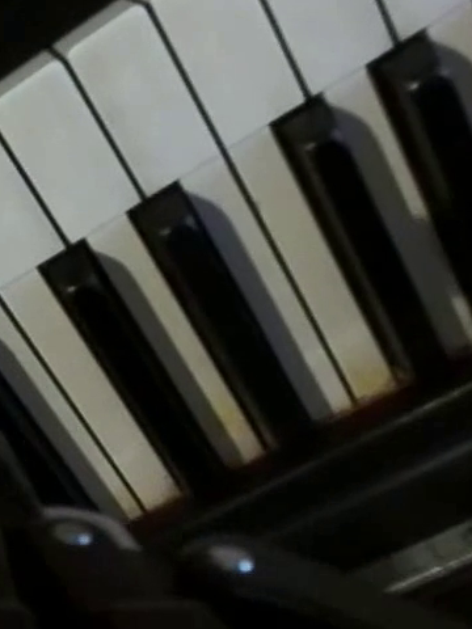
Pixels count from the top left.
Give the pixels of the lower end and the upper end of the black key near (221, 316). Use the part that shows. (291, 441) and (154, 195)
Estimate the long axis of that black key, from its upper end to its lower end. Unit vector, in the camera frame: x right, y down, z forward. [0.37, 0.73, 0.57]
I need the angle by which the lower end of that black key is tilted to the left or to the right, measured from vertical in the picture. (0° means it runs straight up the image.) 29° right.
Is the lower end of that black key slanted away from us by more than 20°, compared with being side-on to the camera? Yes.
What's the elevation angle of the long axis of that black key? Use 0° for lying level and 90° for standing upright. 4°.
